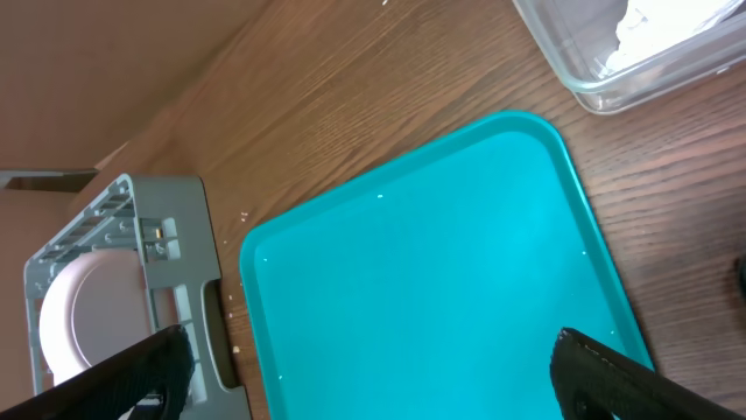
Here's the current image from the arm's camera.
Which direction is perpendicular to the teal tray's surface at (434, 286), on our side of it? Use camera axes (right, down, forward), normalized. (-0.55, -0.02, -0.83)
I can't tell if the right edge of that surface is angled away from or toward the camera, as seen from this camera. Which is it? toward
